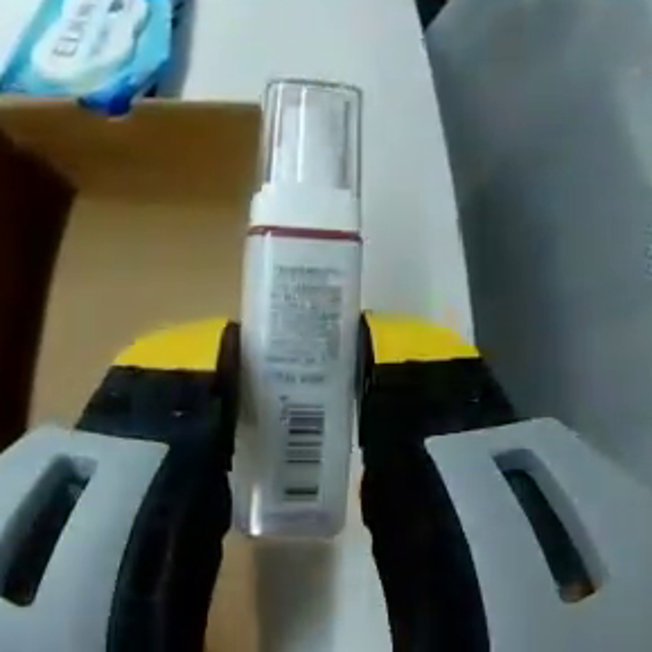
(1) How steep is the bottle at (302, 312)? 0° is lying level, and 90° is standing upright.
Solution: 13 degrees
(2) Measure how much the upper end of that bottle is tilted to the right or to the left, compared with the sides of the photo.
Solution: 3 degrees right
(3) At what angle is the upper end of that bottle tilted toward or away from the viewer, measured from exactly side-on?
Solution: 4 degrees away
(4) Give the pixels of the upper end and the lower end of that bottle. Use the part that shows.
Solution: (313, 81) and (289, 538)
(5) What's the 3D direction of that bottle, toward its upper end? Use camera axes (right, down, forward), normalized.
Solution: (0.04, -1.00, 0.03)
